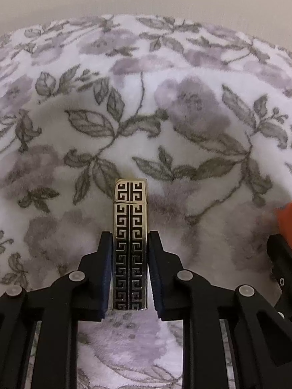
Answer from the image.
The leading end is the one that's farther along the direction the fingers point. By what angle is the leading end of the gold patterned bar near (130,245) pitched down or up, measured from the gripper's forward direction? 55° up
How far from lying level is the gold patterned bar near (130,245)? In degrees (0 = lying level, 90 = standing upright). 2°
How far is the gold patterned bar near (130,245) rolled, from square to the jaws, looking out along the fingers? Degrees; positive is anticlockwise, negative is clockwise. -3
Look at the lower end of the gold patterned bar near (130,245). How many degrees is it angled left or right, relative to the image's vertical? 2° left
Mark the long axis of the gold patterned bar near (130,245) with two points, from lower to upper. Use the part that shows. (128,310) and (132,178)
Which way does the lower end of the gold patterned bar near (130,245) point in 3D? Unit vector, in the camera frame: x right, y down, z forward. (-0.01, 0.95, -0.30)
